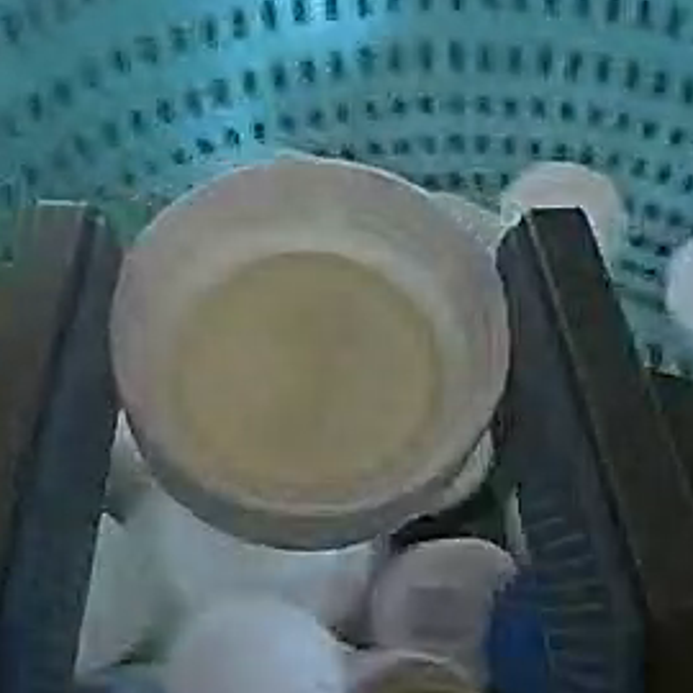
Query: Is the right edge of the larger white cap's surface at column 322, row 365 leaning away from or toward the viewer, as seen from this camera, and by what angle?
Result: 4° away
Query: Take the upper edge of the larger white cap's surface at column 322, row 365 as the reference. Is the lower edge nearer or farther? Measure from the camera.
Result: nearer
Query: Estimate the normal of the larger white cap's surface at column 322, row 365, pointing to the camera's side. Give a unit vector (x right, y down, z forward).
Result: [0.08, -0.32, -0.94]
